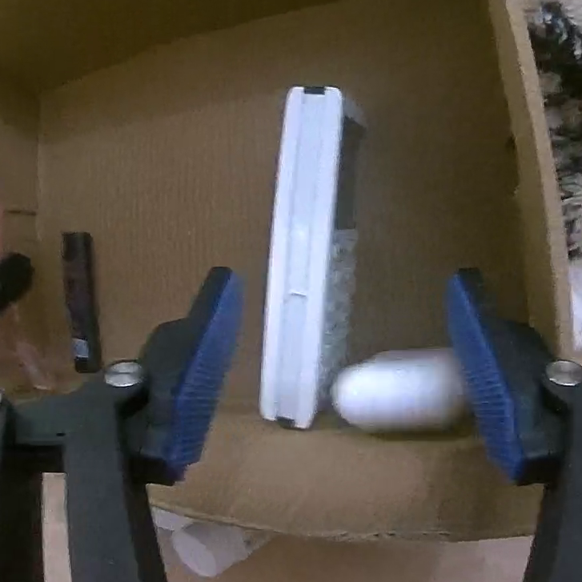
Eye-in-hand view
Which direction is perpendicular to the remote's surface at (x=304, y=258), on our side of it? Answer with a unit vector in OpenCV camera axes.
(-0.38, 0.14, -0.92)
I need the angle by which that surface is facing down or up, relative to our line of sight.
Down by 5 degrees.
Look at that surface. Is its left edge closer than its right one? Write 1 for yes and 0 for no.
0
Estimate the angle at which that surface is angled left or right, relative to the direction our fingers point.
Left by 17 degrees.
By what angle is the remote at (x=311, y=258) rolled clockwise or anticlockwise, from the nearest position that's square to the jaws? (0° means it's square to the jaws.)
Clockwise by 5 degrees.
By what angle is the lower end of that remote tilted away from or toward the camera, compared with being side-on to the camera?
Away by 8 degrees.
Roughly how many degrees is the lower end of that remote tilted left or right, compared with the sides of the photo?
Left by 5 degrees.
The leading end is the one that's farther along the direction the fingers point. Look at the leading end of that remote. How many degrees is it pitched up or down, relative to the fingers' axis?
Up by 70 degrees.
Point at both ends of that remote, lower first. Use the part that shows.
(x=297, y=429) and (x=326, y=85)
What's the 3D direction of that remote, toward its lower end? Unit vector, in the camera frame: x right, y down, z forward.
(-0.08, 0.98, 0.20)
